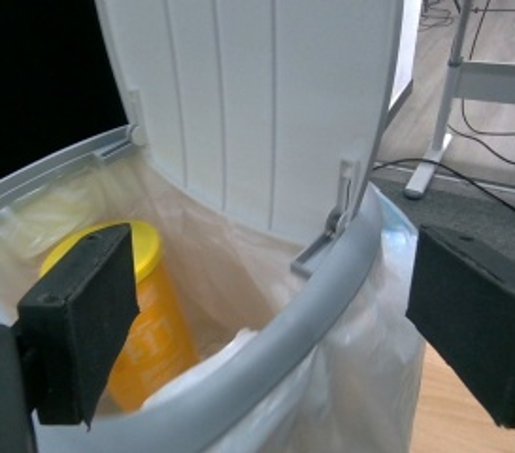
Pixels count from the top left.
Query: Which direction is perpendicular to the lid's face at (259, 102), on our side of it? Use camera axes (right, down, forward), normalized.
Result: (-0.66, 0.43, -0.61)
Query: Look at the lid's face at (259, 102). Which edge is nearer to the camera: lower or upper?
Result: The upper edge.
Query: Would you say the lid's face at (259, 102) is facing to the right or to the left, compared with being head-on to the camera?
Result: Left.
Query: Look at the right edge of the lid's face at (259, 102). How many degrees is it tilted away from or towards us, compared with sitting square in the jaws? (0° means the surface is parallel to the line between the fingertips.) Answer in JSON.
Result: {"direction": "towards", "degrees": 44}
